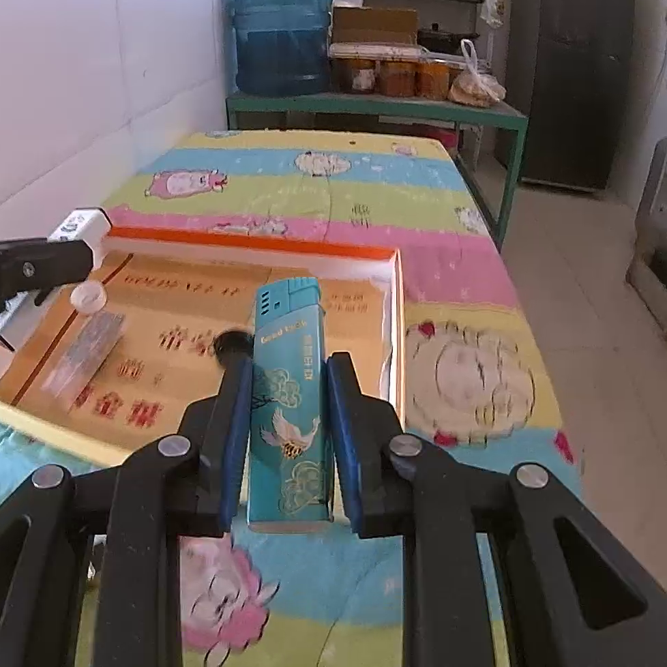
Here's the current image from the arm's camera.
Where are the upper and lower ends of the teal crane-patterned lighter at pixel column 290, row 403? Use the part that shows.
column 291, row 277 and column 288, row 527

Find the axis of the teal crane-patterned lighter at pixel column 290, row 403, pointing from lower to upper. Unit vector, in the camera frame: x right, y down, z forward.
[-0.05, -0.85, 0.53]

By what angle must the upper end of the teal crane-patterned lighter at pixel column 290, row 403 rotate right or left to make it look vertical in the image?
turn it 1° left

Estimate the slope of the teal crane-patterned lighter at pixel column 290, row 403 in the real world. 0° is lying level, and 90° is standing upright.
14°

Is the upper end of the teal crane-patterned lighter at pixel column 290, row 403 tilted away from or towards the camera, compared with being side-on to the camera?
away

